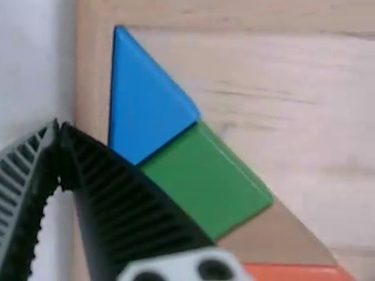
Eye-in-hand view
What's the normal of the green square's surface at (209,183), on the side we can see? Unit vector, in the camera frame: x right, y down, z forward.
[0.20, 0.51, -0.84]

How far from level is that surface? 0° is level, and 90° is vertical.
2°

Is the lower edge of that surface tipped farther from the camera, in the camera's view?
yes

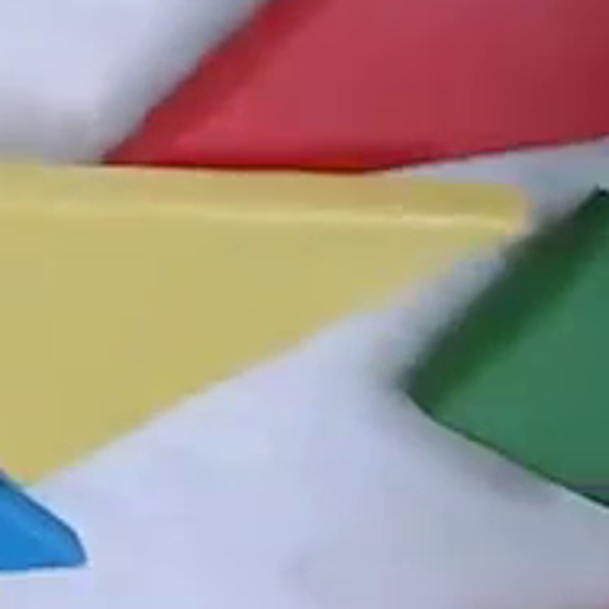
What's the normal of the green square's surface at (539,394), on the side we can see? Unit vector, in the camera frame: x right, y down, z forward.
[0.35, 0.53, -0.77]

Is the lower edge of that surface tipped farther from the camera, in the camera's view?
yes

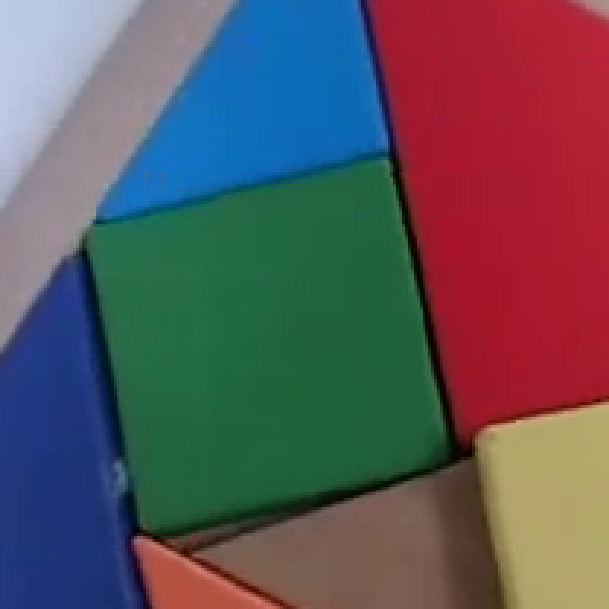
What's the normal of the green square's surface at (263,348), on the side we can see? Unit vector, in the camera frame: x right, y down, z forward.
[-0.24, -0.21, -0.95]

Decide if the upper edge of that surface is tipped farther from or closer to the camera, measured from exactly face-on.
farther from the camera

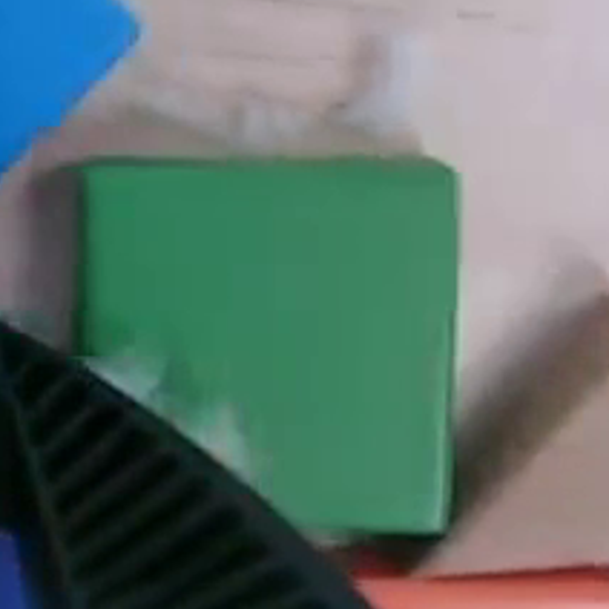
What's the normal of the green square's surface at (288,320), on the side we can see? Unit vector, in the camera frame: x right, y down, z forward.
[0.15, 0.22, -0.96]

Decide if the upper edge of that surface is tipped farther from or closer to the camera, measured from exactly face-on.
closer to the camera

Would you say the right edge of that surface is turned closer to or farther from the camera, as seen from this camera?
farther from the camera

